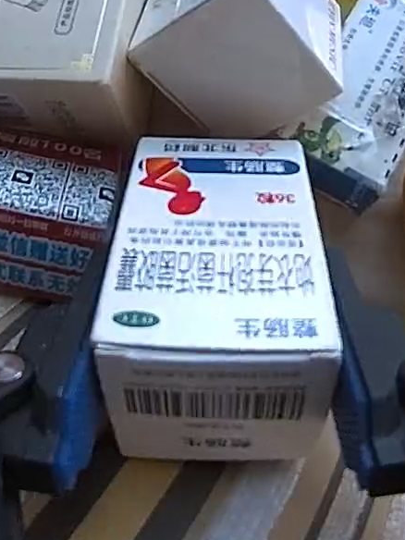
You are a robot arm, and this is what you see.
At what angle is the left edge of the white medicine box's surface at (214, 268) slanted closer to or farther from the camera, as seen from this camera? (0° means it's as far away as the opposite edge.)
3 degrees closer.
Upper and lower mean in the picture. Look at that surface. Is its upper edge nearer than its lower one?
No.
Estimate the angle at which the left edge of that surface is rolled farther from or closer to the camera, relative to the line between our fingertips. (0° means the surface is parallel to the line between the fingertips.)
3 degrees closer.
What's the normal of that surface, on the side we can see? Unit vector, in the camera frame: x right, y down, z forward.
x=0.03, y=-0.68, z=-0.73
